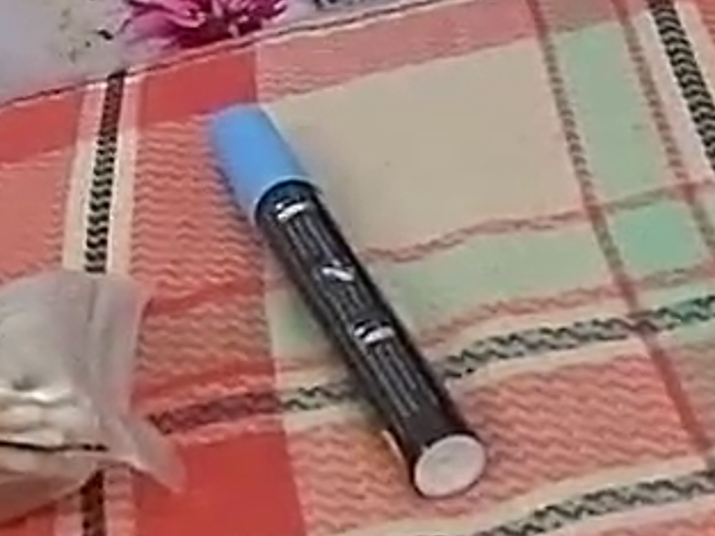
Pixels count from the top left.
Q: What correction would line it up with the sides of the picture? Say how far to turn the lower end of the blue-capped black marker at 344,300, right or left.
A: Turn it left by 33 degrees
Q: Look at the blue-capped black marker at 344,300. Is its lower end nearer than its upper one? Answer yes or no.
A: Yes
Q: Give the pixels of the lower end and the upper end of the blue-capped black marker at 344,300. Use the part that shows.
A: 468,490 and 224,108
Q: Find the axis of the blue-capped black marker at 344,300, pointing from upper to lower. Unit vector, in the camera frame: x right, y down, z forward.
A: x=0.36, y=0.53, z=-0.77
